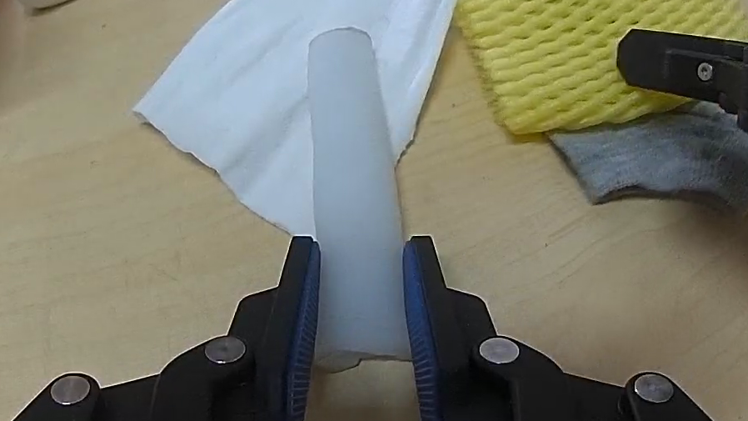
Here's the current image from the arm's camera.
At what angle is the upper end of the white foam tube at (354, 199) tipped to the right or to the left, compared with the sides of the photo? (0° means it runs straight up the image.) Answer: Left by 3°
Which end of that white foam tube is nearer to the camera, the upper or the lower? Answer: Lower
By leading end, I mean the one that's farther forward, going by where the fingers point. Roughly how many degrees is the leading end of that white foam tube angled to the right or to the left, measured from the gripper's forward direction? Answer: Left by 4°
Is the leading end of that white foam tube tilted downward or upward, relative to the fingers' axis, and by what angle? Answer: Up by 37°
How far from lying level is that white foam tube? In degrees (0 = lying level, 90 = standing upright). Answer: 5°
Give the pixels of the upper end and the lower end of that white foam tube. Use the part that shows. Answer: (345, 29) and (364, 368)
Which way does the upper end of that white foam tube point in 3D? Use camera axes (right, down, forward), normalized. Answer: [-0.07, -0.88, 0.47]
